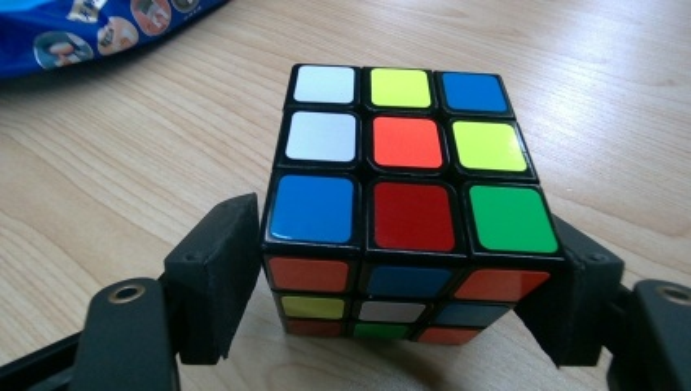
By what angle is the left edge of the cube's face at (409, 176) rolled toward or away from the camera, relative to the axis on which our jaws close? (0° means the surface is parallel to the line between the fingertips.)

toward by 3°

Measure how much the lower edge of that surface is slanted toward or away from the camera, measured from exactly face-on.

toward by 38°

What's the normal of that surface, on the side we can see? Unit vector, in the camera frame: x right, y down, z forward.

(0.06, -0.56, -0.83)

